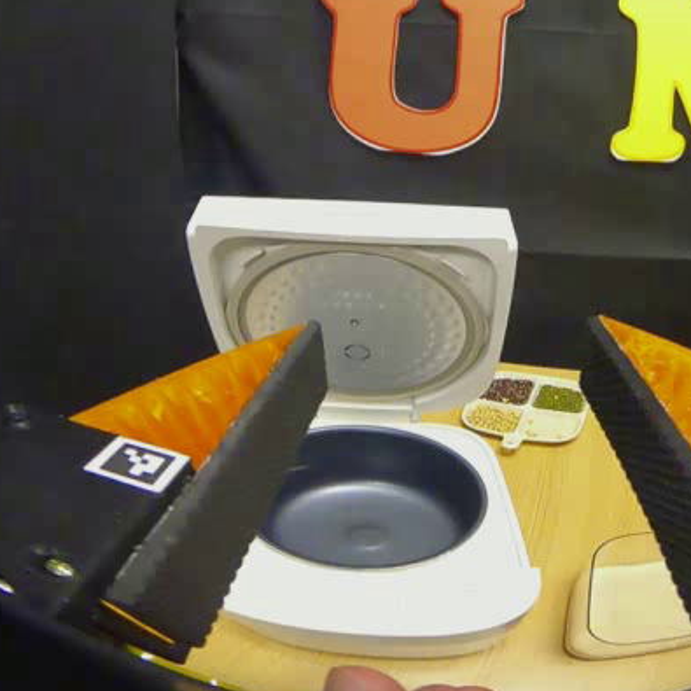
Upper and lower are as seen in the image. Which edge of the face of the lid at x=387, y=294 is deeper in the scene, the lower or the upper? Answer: lower
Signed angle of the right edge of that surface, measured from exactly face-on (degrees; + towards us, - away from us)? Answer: 3
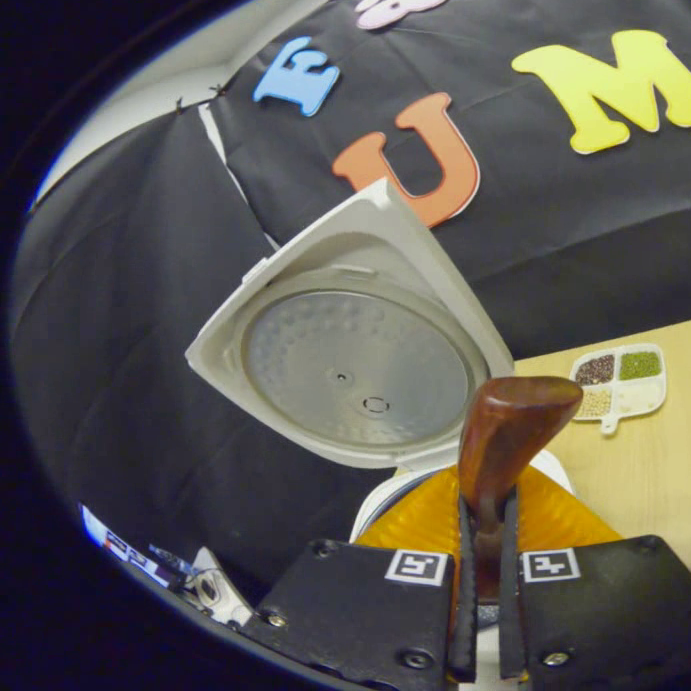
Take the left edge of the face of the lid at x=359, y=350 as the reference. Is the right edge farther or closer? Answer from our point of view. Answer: closer
